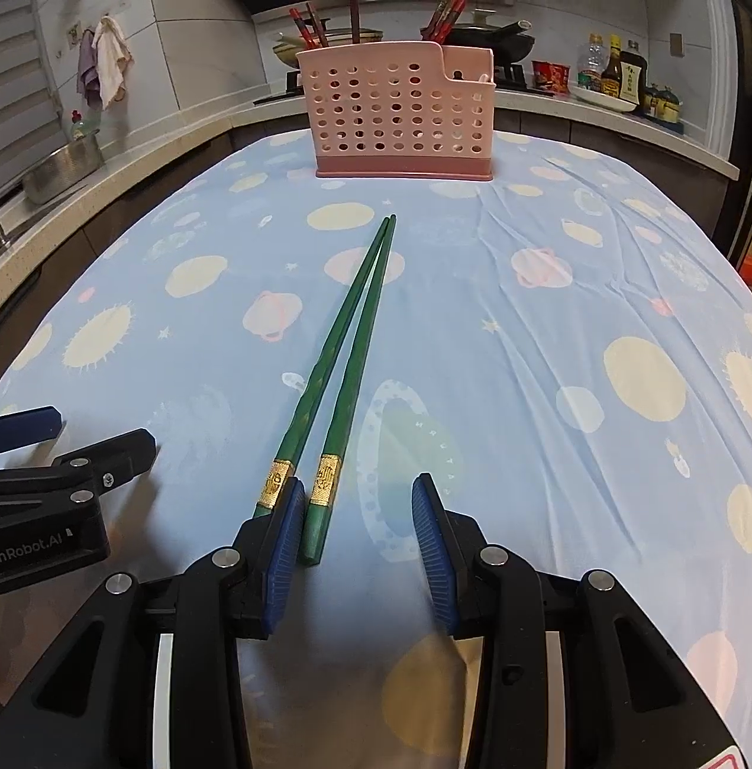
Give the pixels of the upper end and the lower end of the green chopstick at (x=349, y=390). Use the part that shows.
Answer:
(x=394, y=215) and (x=306, y=565)
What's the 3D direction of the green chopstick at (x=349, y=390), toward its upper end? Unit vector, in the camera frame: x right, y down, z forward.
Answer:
x=0.15, y=-0.76, z=0.63
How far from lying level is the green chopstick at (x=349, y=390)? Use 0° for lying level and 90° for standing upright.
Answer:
1°
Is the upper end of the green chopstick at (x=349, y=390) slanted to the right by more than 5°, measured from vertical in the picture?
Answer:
Yep
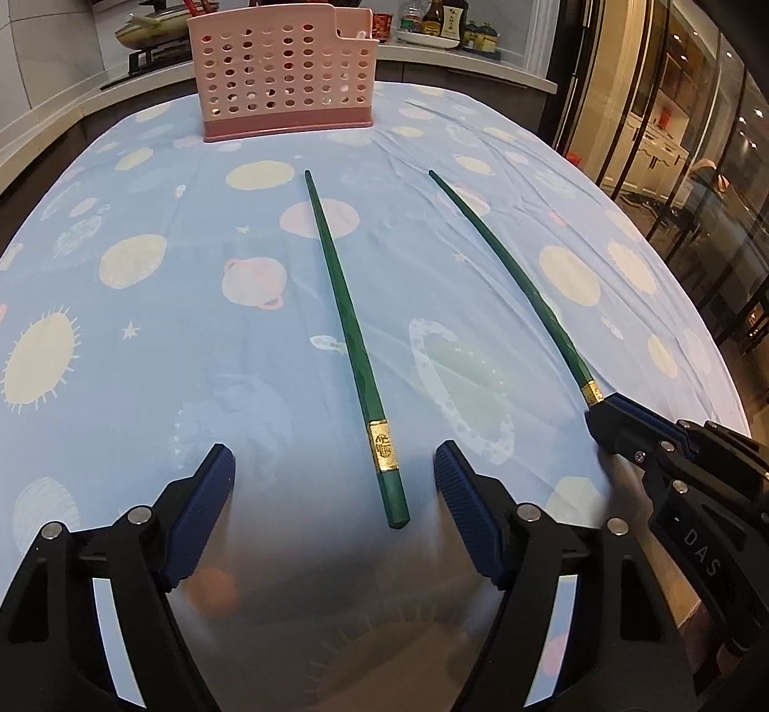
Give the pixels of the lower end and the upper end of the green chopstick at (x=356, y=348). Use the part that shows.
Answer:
(x=401, y=527) and (x=306, y=170)
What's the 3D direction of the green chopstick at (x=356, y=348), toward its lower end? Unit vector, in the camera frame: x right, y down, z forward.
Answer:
x=0.26, y=0.83, z=-0.50
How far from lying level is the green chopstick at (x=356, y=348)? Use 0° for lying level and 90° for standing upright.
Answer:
1°
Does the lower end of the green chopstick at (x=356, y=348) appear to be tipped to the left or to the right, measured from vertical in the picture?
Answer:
Right
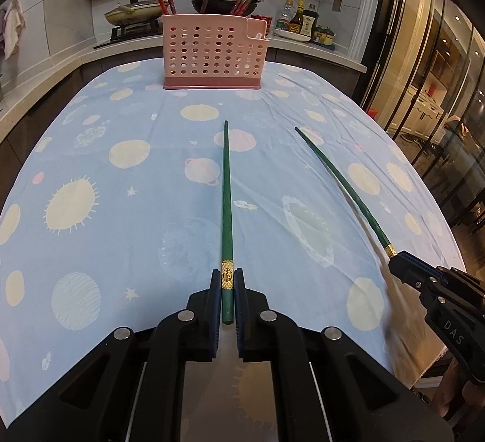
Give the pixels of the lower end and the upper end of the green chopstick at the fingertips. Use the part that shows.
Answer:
(x=228, y=324) and (x=225, y=120)
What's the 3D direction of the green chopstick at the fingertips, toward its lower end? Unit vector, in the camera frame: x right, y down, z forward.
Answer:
x=0.05, y=0.79, z=-0.61
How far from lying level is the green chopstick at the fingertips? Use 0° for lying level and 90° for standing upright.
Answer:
5°
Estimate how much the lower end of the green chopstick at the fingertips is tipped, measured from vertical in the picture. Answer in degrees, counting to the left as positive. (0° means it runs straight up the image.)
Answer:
-1
